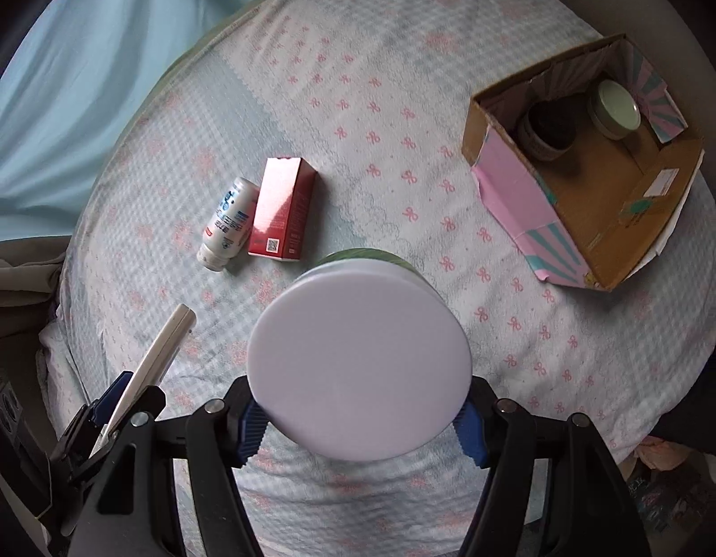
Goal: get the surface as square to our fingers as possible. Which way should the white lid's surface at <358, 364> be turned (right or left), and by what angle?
Turn it right by 3°

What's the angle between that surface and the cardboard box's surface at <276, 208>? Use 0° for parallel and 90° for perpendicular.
14°

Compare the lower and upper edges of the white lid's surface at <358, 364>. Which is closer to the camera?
The upper edge

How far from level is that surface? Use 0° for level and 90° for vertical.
14°

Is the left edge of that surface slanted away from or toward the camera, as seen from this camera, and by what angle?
Away from the camera by 3°

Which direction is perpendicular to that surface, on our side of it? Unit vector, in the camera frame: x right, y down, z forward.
(-0.05, 0.22, -0.97)

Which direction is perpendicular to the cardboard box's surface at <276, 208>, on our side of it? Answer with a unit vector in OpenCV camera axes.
(-0.20, 0.02, -0.98)

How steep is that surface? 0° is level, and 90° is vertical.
1°

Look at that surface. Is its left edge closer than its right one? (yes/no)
No

